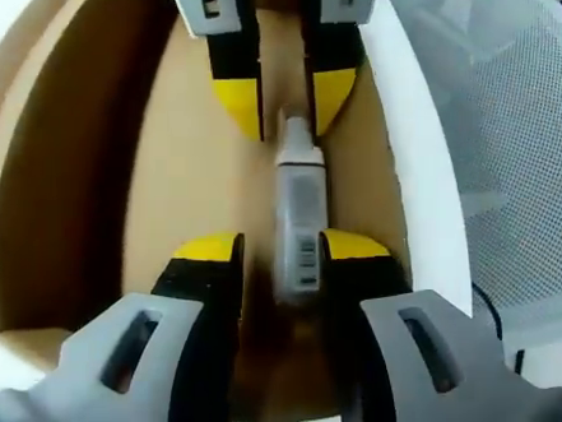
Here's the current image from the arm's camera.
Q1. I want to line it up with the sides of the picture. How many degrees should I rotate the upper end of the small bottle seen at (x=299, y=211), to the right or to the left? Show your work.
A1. Ends: upper (x=298, y=116); lower (x=300, y=305)
Result: Turn it to the right by 1°

